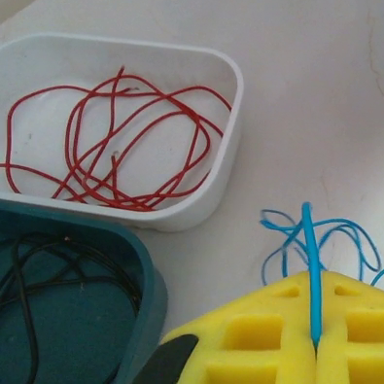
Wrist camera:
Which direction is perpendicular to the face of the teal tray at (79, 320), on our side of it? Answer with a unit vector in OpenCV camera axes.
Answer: [-0.29, -0.39, -0.88]
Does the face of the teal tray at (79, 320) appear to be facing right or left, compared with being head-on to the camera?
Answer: left
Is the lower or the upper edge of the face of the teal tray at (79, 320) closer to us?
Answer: lower
